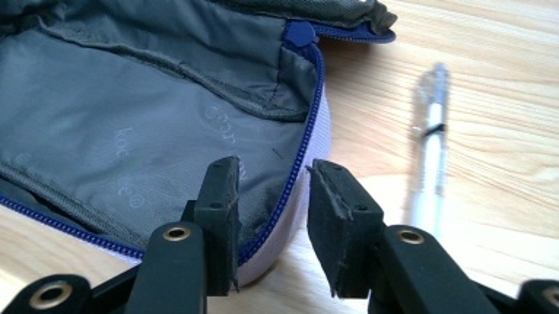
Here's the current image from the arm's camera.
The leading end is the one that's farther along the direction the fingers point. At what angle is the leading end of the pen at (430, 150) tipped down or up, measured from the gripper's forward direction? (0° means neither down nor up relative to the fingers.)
39 deg up

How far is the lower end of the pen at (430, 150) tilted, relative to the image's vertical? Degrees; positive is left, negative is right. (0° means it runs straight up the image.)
4

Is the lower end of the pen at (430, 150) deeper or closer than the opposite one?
closer

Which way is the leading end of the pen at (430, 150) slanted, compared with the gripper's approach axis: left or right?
right

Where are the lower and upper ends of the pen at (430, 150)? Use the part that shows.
(424, 234) and (435, 63)

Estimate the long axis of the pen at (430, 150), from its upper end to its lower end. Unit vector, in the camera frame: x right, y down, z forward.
[-0.29, 0.76, -0.58]

